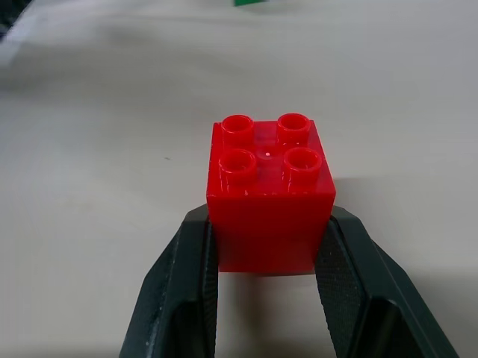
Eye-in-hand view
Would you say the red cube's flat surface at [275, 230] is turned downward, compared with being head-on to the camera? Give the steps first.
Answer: Normal (right, down, forward): x=-0.03, y=0.62, z=-0.78
Result: Yes
